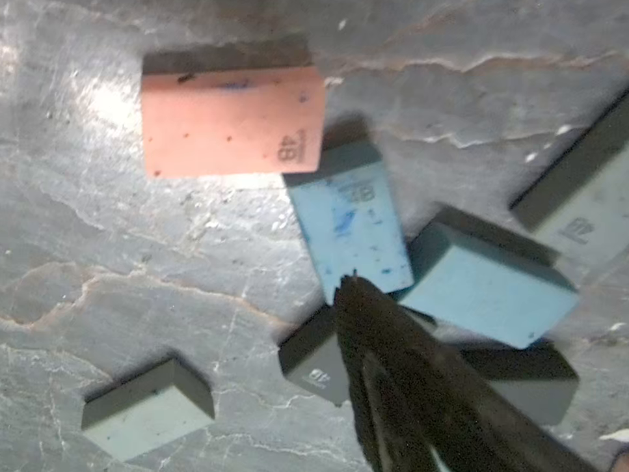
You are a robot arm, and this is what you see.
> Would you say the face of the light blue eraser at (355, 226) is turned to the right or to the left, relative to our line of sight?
right
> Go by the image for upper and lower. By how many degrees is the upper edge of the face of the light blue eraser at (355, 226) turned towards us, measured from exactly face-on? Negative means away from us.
44
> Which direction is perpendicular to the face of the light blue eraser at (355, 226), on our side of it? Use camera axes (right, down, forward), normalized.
[0.25, 0.68, -0.69]
